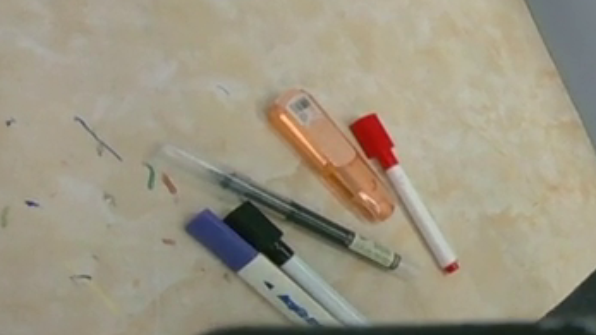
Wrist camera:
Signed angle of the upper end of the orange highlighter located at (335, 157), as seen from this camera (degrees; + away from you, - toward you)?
-5
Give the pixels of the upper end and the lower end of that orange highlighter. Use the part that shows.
(281, 95) and (388, 217)
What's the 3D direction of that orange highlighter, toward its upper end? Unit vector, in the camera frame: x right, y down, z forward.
x=-0.62, y=-0.78, z=-0.07
